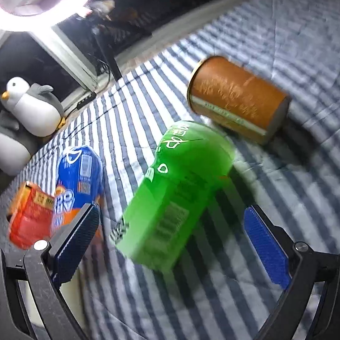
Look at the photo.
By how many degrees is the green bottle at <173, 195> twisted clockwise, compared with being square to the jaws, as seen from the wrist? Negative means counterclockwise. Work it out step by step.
Ends: upper <209, 127>; lower <134, 262>
Axis, lower to upper (right, down, forward): (0.48, -0.87, 0.10)
Fingers: (0.00, -0.34, 0.94)
Result: 31

